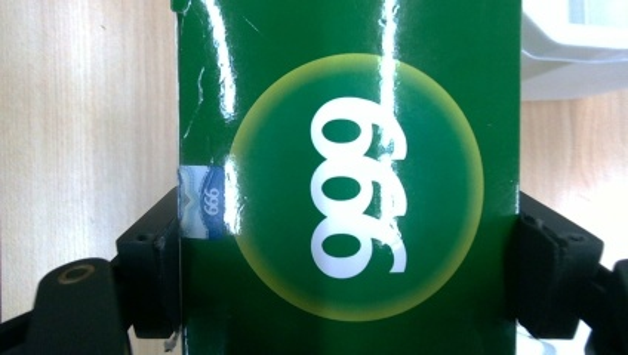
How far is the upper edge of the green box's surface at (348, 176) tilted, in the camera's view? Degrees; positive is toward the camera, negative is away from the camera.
2
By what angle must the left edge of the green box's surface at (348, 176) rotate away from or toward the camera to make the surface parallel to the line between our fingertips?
turn it toward the camera by 1 degree
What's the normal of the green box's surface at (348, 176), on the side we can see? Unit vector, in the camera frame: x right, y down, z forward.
[-0.01, 0.04, -1.00]
